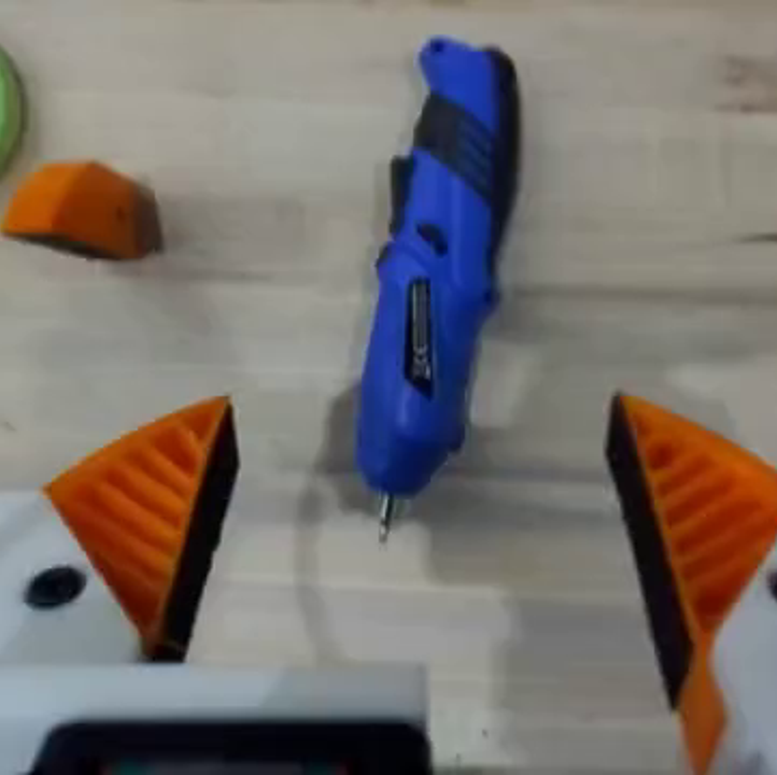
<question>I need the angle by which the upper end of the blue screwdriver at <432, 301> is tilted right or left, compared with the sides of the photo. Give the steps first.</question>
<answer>Ends: upper <485, 45>; lower <382, 541>
Result: right by 12 degrees</answer>
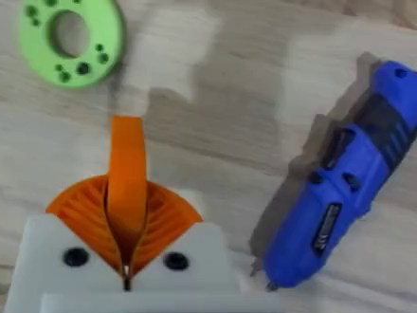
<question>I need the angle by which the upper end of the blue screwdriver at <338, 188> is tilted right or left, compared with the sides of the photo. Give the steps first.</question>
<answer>Ends: upper <413, 67>; lower <274, 293>
Result: right by 32 degrees</answer>
